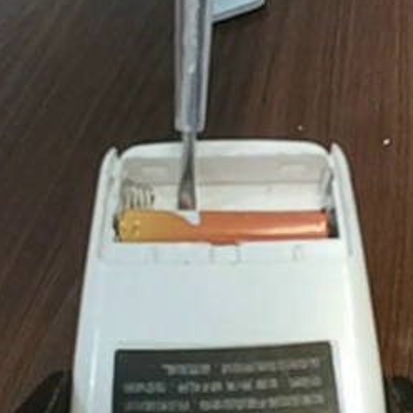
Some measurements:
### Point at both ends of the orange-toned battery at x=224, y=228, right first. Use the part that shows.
x=328, y=223 and x=118, y=230

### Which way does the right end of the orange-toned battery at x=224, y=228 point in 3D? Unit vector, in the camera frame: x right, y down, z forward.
[1.00, -0.03, -0.02]

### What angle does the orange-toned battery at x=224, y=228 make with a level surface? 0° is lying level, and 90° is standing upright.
18 degrees

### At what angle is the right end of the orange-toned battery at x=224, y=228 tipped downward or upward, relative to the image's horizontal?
2 degrees up

